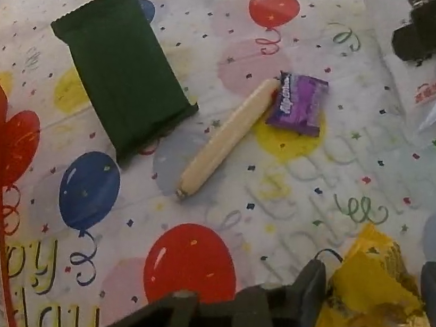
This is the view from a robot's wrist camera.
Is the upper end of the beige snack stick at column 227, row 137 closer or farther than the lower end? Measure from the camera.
Farther.
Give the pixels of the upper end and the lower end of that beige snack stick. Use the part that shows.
column 278, row 79 and column 179, row 197
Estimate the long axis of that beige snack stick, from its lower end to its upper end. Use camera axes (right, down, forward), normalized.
x=0.60, y=-0.72, z=0.34
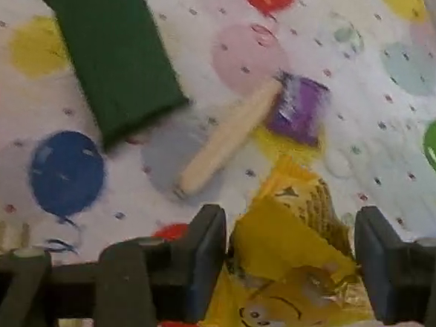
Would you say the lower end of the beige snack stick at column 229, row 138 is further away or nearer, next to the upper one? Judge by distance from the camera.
Nearer.
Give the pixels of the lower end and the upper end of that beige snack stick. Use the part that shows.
column 178, row 195 and column 280, row 80
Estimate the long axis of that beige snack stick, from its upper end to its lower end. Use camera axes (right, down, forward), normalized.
x=-0.60, y=0.68, z=-0.43
